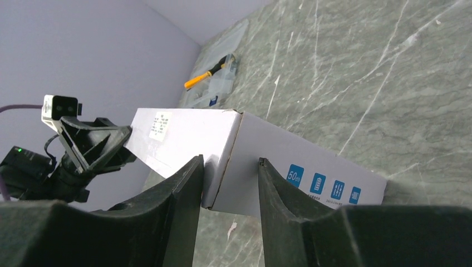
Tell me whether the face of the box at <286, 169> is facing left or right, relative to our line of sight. Right
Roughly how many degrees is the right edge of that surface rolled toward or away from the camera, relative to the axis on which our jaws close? Away from the camera by 35°
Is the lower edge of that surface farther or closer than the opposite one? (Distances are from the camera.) Farther
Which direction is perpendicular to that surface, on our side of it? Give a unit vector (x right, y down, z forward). [0.56, 0.11, -0.82]
